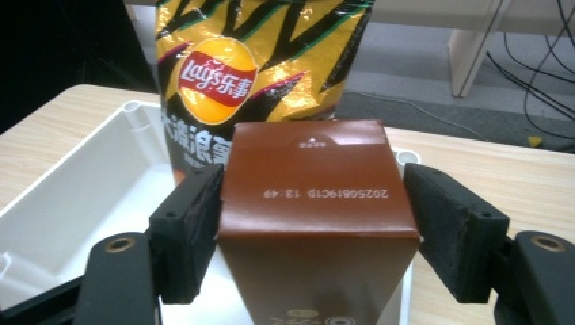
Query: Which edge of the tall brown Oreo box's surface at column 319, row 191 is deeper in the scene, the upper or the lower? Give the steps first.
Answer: Normal (right, down, forward): (-0.07, -0.66, -0.75)
Result: Upper.
